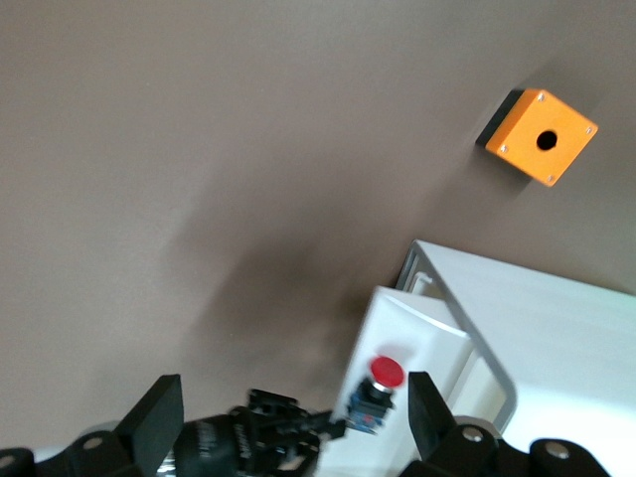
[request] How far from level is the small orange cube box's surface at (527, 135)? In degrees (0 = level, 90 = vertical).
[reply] 1 degree
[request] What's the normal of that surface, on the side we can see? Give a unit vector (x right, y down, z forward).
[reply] x=-0.01, y=0.38, z=-0.92
